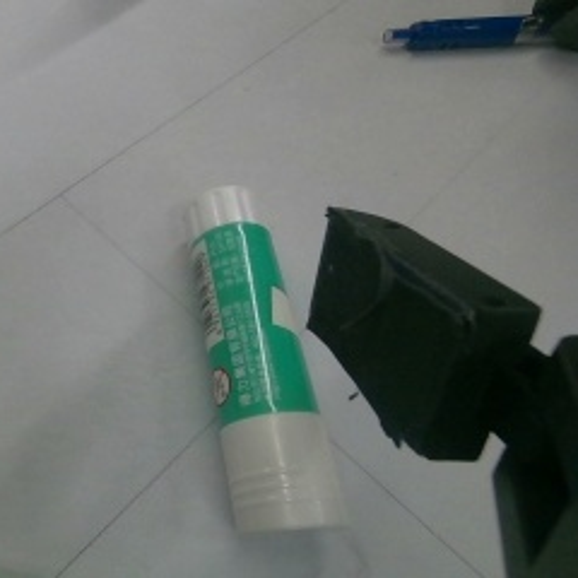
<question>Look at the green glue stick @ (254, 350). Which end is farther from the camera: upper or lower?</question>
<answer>the upper end</answer>
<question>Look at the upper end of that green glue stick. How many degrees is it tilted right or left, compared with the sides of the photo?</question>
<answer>left by 11 degrees</answer>
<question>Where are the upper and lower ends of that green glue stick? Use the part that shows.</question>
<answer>(222, 187) and (288, 528)</answer>
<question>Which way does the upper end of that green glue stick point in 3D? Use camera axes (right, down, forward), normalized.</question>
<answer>[-0.20, -0.88, 0.43]</answer>
